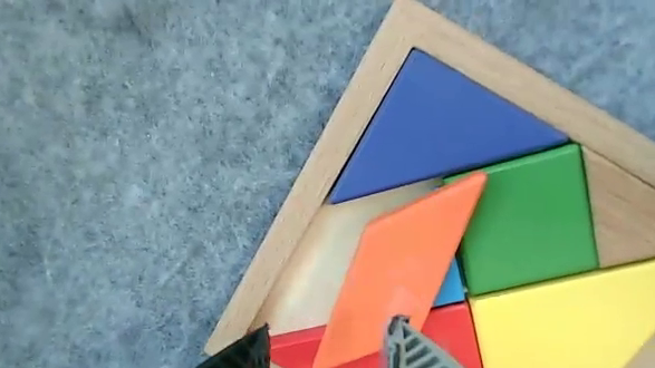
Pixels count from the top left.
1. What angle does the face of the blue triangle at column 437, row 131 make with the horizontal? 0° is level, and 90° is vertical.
1 degree
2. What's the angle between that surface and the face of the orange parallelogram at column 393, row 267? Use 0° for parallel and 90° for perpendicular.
4 degrees
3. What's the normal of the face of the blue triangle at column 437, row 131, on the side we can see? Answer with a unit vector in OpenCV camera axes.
(-0.09, 0.09, -0.99)
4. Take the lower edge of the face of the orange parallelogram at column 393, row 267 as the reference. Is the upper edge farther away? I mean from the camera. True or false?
false
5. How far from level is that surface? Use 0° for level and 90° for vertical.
3 degrees
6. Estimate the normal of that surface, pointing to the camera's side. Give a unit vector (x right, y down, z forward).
(-0.07, 0.15, -0.99)
